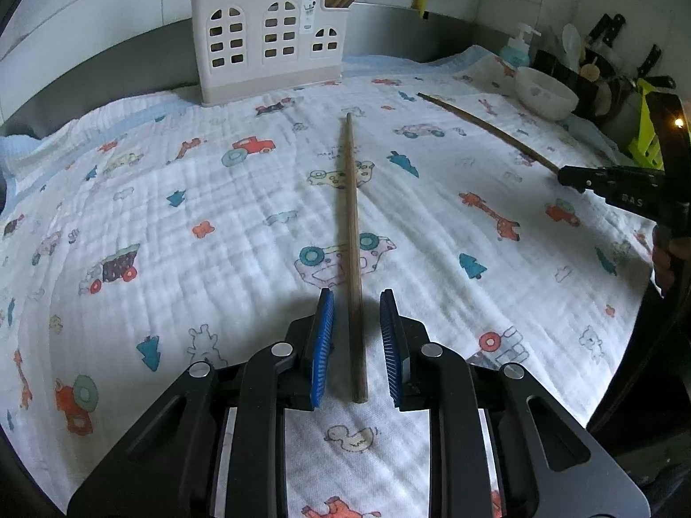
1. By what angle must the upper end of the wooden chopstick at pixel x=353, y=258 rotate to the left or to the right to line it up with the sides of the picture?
turn it to the right by 2°
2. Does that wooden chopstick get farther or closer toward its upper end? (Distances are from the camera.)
farther
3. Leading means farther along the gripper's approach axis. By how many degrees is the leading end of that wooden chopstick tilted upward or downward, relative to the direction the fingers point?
upward by 35°
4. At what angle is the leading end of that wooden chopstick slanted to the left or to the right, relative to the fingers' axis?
to the left by 2°
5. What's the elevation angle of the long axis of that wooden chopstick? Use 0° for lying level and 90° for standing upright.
1°
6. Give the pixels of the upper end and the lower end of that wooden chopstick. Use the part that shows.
x=349, y=112 and x=358, y=403
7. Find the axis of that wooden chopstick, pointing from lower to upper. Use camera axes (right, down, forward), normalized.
[-0.01, -0.83, 0.55]
